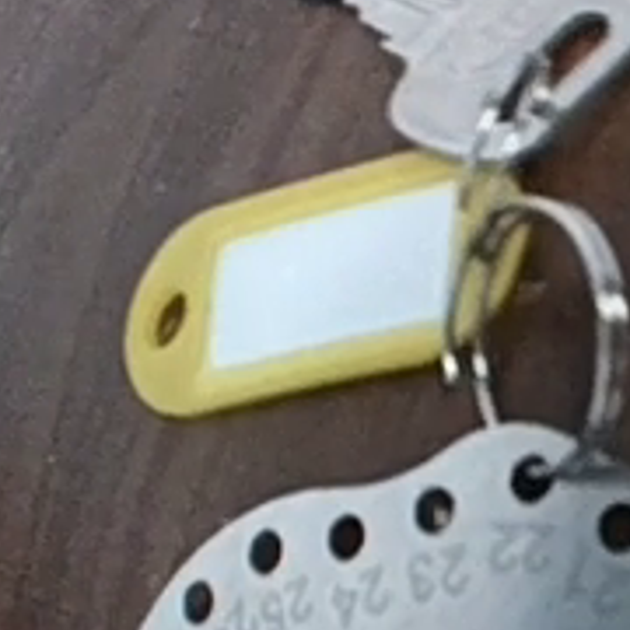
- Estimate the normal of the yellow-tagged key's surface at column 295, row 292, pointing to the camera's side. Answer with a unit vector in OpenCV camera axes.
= (-0.59, -0.32, -0.74)
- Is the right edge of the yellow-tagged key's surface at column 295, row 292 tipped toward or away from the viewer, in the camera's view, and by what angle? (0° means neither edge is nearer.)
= 40° toward the viewer
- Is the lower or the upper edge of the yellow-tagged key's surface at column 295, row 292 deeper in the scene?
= the upper edge
